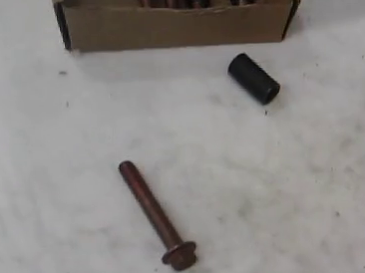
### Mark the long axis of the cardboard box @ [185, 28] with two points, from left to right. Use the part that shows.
[58, 31] and [300, 26]

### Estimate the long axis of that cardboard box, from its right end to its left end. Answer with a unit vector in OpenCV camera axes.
[-0.98, 0.12, -0.15]

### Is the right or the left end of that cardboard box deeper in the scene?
the right end

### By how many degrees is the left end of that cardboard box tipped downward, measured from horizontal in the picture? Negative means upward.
1

